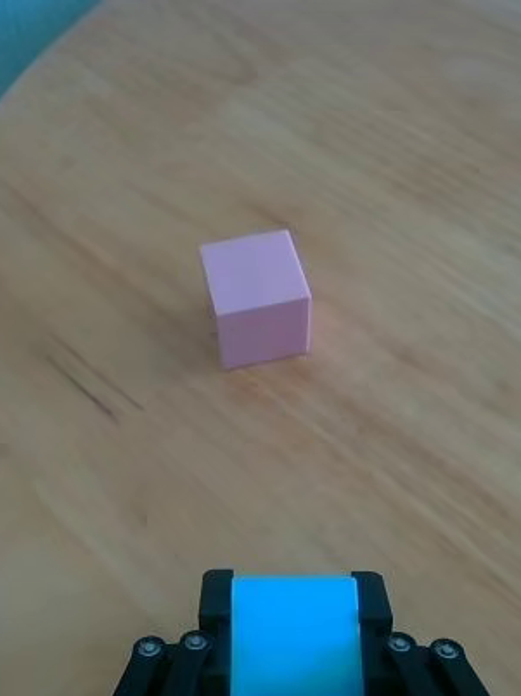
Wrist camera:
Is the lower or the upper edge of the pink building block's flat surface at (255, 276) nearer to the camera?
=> lower
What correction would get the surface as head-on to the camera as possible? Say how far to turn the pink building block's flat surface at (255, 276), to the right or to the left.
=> turn it 3° right
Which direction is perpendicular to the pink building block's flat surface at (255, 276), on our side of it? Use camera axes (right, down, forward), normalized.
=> [-0.04, -0.58, -0.81]
